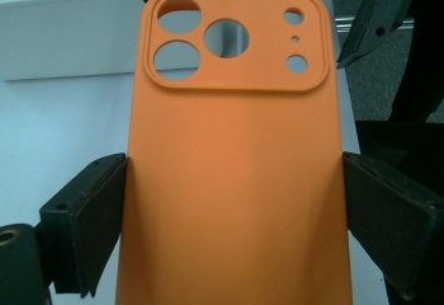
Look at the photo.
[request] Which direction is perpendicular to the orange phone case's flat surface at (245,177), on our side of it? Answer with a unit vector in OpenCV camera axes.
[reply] x=0.05, y=-0.20, z=-0.98
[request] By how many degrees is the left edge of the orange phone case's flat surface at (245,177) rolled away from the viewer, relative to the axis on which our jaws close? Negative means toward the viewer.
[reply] 0
